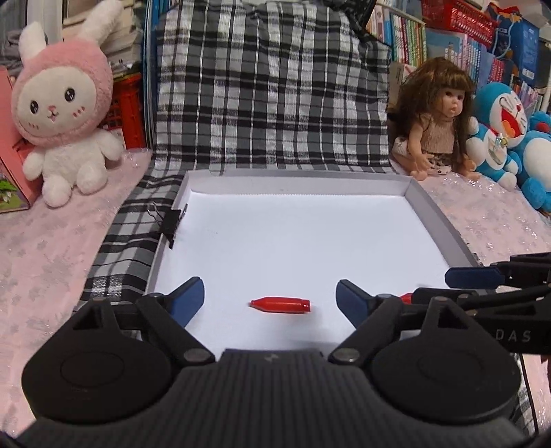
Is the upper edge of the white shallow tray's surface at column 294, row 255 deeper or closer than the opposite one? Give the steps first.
Normal (right, down, forward): (0.08, -0.74, -0.67)
Result: Deeper.

